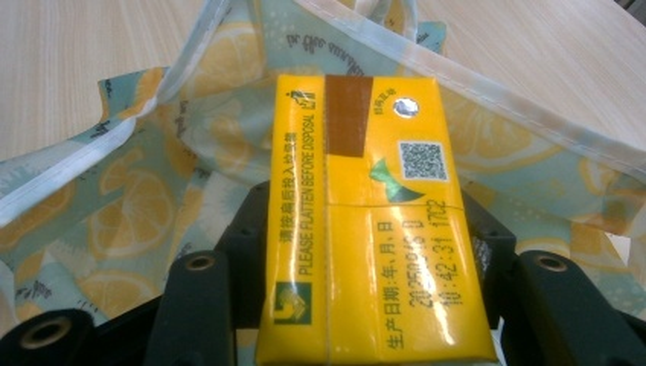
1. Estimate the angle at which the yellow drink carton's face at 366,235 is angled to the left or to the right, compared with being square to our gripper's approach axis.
6 degrees left
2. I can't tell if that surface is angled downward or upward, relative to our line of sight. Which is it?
Up
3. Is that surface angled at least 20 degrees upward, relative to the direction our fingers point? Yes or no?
Yes
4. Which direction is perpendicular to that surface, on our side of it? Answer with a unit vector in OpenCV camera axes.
x=-0.07, y=-0.42, z=-0.91
